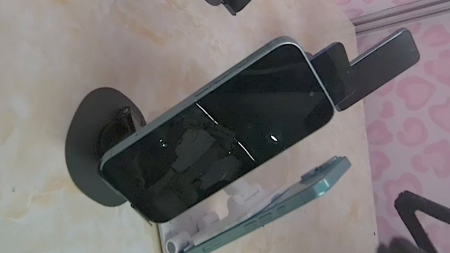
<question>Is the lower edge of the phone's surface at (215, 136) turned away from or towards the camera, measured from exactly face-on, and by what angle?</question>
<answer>Away by 39 degrees</answer>
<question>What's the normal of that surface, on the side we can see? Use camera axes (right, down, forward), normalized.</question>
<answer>(0.19, 0.61, -0.77)</answer>
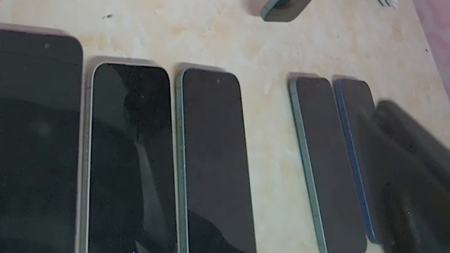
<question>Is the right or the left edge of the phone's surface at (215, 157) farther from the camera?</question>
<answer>Right</answer>
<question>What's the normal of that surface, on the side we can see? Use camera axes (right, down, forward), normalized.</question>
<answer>(0.69, -0.07, -0.72)</answer>
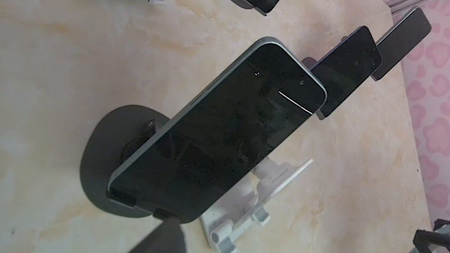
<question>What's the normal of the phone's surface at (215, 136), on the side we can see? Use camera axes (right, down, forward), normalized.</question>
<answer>(0.08, 0.62, -0.78)</answer>
